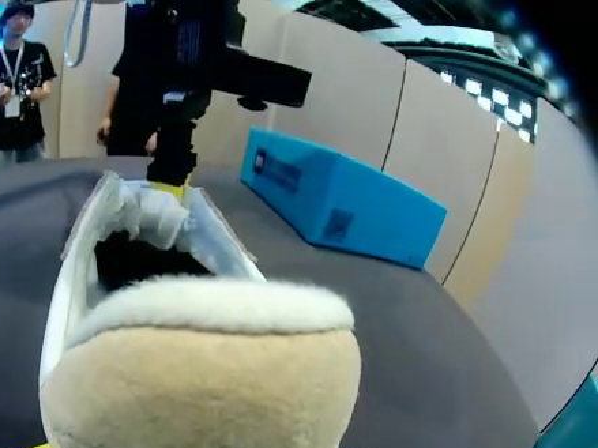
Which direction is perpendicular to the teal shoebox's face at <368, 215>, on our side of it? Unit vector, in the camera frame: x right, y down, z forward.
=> (0.43, 0.39, -0.81)
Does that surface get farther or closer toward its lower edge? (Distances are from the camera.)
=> Farther.
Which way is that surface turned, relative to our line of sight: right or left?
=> Right.
